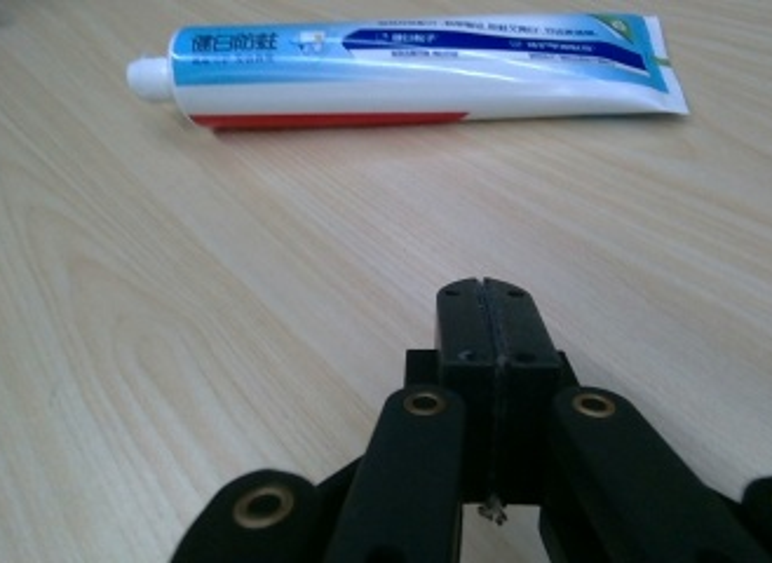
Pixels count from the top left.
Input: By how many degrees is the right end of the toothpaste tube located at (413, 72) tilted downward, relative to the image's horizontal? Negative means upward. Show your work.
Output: Ends: right (693, 60); left (130, 86)
Result: -3
